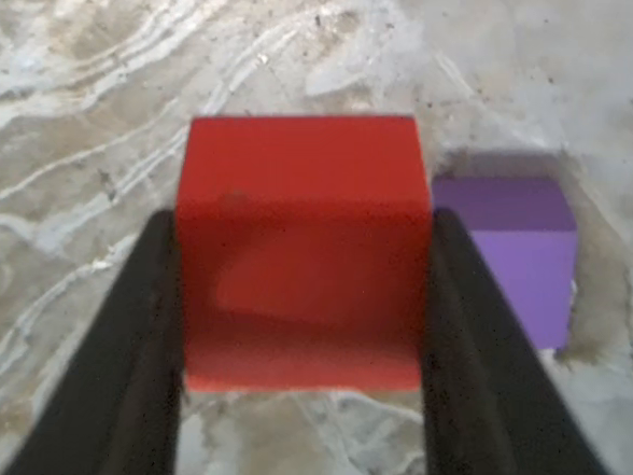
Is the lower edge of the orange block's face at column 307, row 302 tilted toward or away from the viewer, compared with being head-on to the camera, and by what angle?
44° away from the viewer

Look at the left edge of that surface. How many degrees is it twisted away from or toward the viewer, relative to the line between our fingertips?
1° away from the viewer

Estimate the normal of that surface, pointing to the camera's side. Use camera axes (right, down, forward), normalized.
x=0.01, y=0.64, z=-0.77

